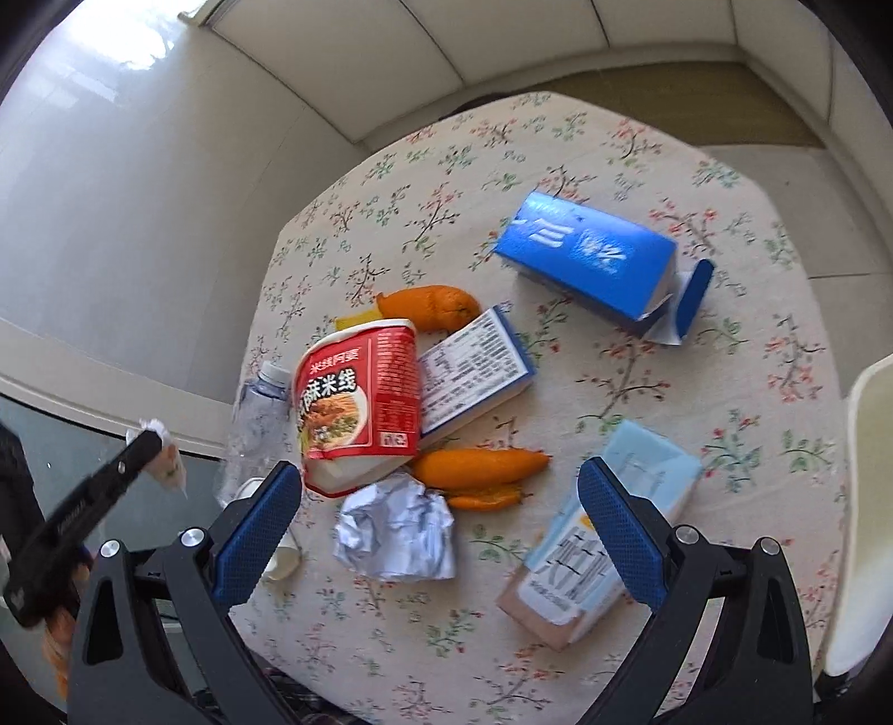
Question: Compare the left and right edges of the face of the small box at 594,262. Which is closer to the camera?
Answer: Right.

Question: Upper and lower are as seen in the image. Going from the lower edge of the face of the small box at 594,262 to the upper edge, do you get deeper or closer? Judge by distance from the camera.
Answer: Deeper.

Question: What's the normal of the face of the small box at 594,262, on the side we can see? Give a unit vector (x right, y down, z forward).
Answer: (-0.51, -0.27, -0.82)

